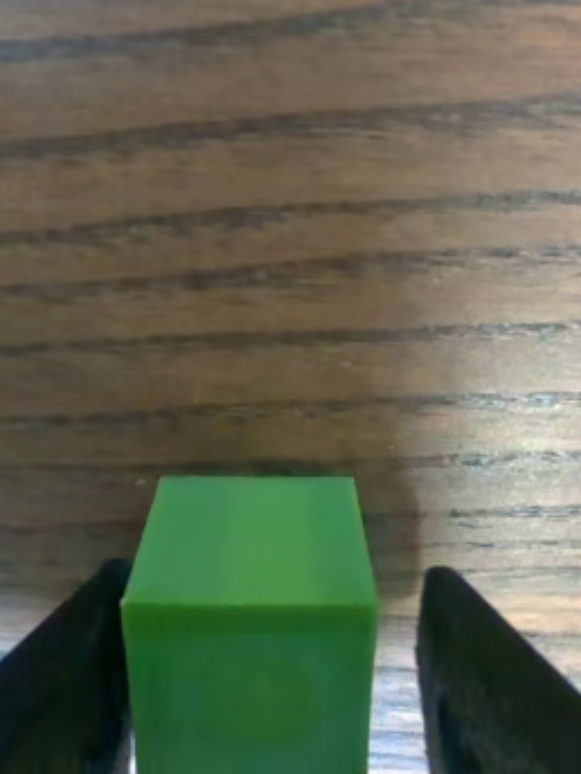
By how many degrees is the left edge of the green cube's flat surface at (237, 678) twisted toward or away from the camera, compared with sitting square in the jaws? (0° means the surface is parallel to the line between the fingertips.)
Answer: 2° toward the camera
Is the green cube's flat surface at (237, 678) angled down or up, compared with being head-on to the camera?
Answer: down
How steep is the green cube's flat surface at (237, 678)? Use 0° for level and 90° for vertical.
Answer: 1°
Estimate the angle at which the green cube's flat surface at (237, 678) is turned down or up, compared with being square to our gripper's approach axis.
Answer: 11° up
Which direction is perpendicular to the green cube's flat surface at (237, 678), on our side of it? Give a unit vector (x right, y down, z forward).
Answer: x=0.04, y=0.31, z=-0.95
